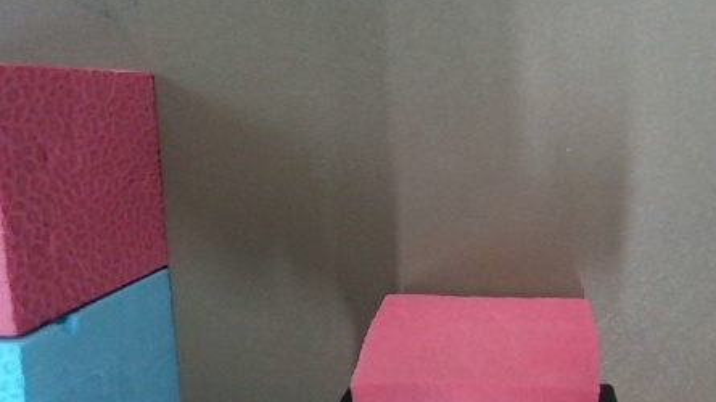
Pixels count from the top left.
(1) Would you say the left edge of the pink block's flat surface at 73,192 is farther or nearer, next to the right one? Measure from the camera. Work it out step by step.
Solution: Normal (right, down, forward): [0.97, 0.00, -0.25]
Result: nearer
